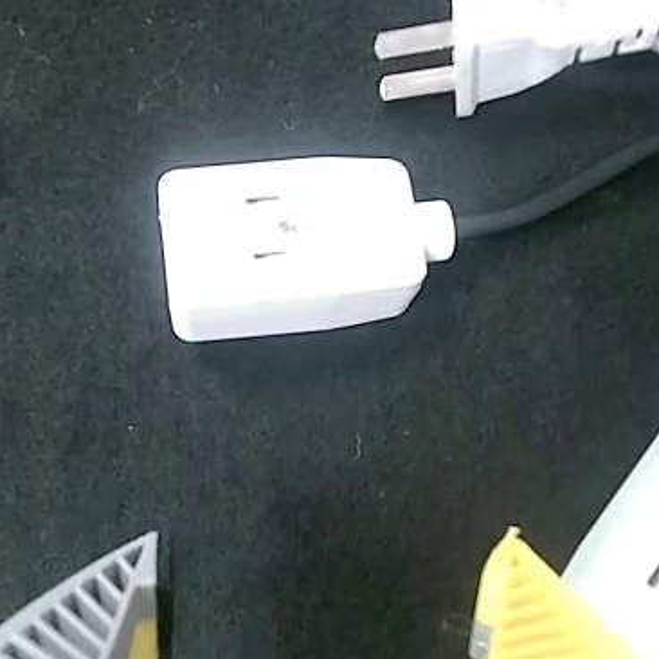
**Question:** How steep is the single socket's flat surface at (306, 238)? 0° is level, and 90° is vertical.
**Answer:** 11°

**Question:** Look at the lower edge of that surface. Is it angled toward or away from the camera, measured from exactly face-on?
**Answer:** Toward the camera

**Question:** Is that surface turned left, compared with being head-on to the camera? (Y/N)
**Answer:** N

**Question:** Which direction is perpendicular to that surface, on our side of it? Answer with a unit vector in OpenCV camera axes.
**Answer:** x=0.18, y=-0.35, z=-0.92

